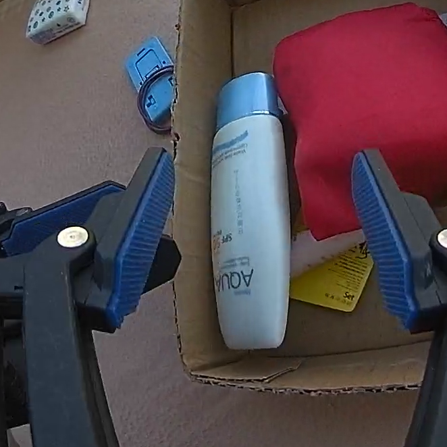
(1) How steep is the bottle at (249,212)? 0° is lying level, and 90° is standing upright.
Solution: 1 deg.
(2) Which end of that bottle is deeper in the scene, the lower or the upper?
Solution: Upper.
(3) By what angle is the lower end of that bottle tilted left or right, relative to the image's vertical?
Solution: 2 deg right.
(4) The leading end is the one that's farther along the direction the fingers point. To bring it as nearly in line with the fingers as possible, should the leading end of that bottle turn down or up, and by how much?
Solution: Turn it 43 deg down.
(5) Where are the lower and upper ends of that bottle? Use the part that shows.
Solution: (254,349) and (245,72)
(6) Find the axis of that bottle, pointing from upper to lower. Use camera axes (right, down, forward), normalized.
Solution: (0.01, 0.99, -0.15)
